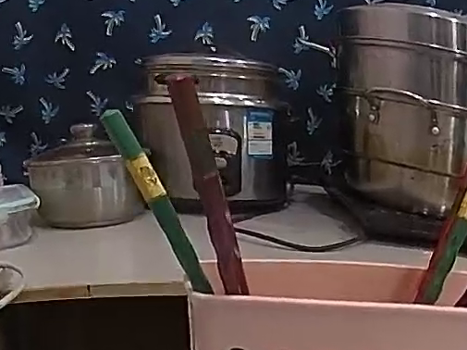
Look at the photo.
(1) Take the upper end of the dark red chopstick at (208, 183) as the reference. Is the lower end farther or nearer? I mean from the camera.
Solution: Farther
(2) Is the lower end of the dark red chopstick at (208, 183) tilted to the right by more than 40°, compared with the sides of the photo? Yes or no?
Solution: No
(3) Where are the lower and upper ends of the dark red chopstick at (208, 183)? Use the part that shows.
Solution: (237, 296) and (175, 74)
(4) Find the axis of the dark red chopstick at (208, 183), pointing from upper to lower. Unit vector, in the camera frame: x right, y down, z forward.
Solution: [0.17, 0.86, 0.49]
